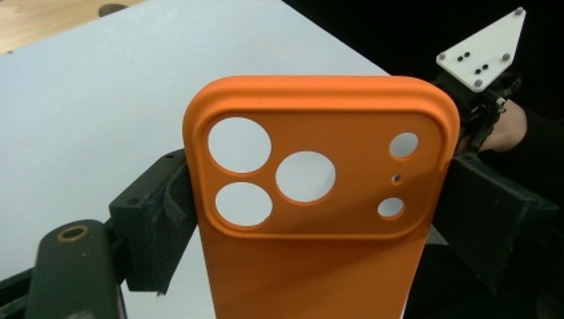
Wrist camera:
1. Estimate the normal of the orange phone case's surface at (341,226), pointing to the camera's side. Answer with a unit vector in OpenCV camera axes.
[-0.03, 0.43, -0.90]
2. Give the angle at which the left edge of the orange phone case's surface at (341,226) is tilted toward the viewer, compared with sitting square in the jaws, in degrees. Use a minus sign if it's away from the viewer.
-2
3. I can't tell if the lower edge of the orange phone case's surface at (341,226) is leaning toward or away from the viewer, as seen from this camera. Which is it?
away
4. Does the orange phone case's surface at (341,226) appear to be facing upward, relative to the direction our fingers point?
no
